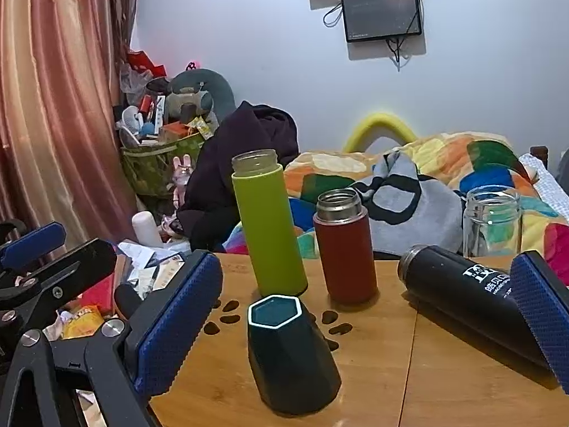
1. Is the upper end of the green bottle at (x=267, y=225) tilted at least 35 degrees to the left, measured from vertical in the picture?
No
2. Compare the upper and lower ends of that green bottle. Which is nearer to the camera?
Upper
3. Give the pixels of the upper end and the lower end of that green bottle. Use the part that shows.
(x=251, y=151) and (x=285, y=298)
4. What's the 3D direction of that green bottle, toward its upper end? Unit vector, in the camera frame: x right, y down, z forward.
(-0.19, -0.93, -0.32)
